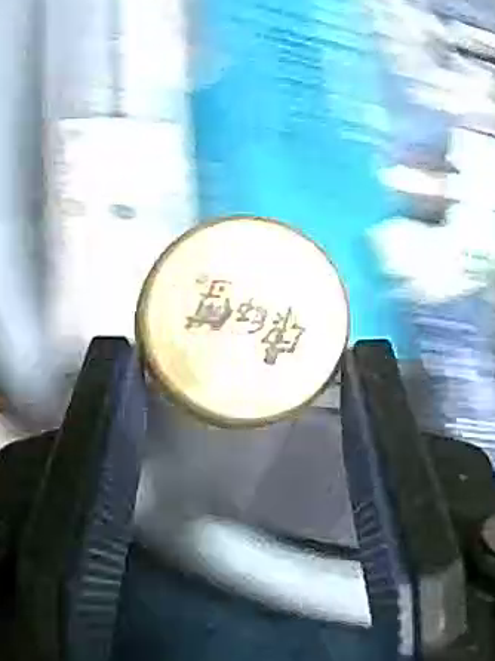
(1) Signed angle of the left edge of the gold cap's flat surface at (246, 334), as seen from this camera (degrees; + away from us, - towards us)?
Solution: -5
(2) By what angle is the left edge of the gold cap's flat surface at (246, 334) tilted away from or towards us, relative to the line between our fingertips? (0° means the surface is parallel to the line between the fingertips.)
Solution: Towards by 4 deg.
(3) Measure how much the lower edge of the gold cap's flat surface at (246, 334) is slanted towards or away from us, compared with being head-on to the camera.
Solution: Towards by 7 deg.
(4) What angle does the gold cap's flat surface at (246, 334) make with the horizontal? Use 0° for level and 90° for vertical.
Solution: 23 deg.
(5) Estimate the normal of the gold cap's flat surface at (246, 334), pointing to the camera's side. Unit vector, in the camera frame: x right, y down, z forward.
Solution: [0.08, -0.13, -0.99]
